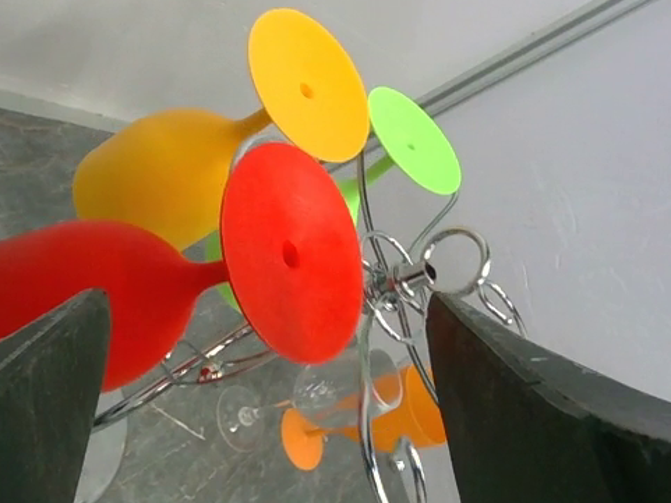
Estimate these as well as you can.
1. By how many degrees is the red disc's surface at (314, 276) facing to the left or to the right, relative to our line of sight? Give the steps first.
Normal (right, down, forward): [0.78, -0.20, -0.59]
Result: Right by 51 degrees
